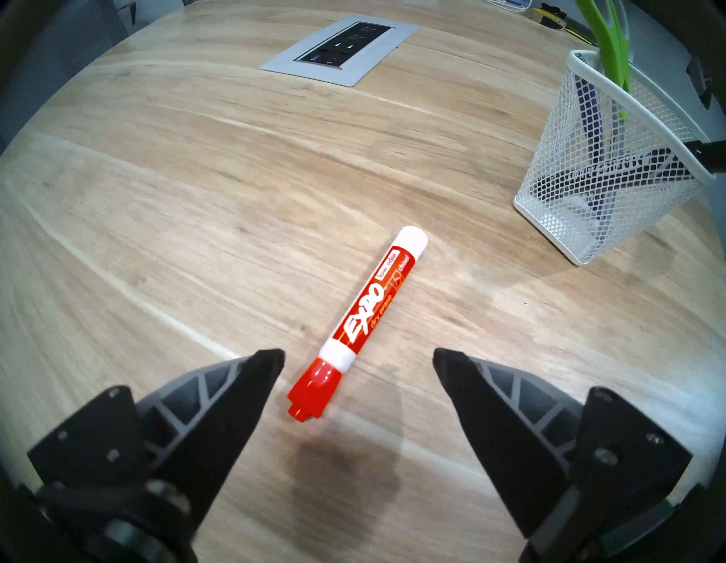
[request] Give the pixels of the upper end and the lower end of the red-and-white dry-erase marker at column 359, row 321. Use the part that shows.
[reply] column 420, row 229 and column 294, row 418
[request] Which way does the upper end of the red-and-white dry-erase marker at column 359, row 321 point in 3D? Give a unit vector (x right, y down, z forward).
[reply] [0.53, -0.77, 0.36]
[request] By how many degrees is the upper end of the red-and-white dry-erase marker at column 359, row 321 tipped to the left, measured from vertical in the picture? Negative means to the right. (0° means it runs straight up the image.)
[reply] -34
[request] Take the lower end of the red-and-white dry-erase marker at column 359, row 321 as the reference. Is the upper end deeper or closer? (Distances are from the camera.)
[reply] deeper
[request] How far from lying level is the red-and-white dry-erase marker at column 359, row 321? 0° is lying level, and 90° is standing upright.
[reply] 3 degrees
